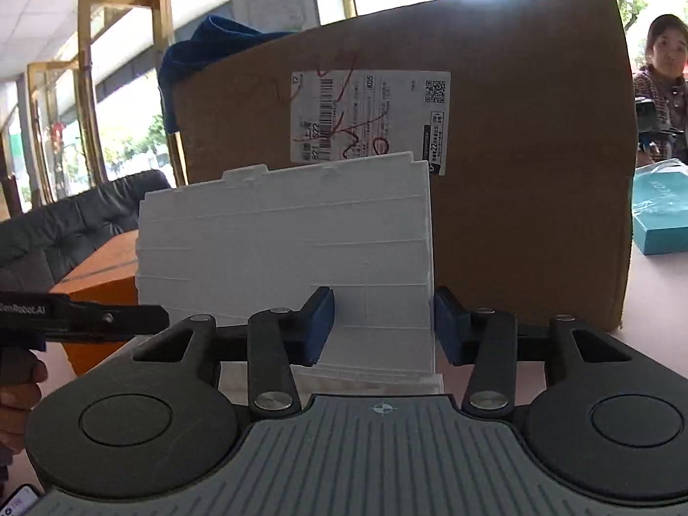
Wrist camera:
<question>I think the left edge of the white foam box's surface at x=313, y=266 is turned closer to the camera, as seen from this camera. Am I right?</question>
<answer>no</answer>
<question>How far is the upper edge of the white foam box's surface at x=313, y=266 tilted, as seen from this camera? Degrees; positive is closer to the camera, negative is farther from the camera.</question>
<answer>1</answer>
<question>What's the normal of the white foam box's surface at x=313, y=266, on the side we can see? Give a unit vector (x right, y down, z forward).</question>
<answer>x=-0.41, y=0.00, z=-0.91</answer>
